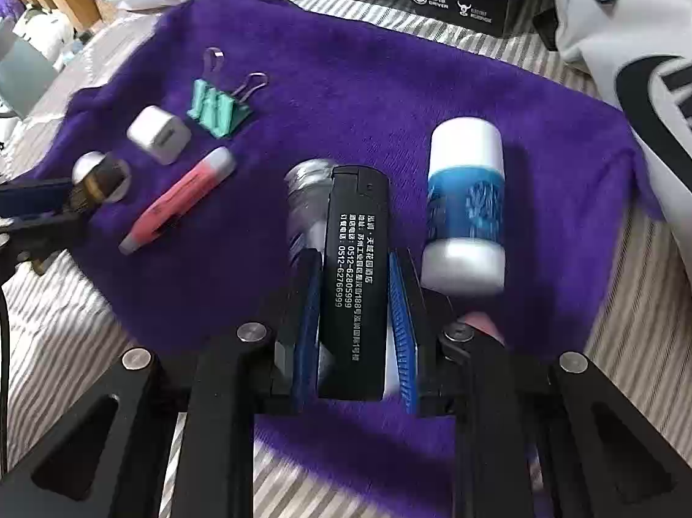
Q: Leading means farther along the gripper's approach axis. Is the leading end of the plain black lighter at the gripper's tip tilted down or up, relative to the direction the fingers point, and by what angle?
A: 47° up.
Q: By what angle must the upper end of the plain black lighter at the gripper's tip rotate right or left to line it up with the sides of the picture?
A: Turn it 1° left.
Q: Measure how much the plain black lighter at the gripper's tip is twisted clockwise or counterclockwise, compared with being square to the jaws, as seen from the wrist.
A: 2° clockwise.
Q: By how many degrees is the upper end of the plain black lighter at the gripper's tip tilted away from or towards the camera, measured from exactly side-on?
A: 11° away from the camera.
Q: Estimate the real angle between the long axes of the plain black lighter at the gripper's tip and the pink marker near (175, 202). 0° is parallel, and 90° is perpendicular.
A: 46°.
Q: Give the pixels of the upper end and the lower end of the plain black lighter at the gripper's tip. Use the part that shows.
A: (358, 165) and (352, 400)
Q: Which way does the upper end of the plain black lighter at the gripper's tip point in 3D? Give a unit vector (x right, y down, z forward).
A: (0.03, -0.97, 0.24)
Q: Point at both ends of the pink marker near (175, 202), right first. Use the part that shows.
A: (230, 153) and (121, 251)
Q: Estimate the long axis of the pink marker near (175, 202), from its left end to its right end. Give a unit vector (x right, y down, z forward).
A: (0.73, -0.68, 0.05)
